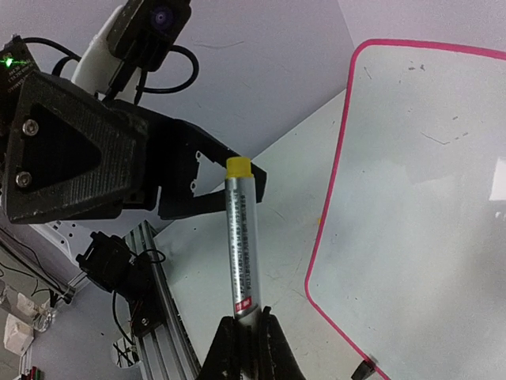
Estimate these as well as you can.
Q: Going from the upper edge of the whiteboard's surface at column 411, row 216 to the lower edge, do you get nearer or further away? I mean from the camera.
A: Further away
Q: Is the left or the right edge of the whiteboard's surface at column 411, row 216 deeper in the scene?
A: Left
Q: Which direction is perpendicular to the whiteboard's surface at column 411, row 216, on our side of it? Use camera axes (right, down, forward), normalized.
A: x=-0.87, y=0.10, z=-0.48
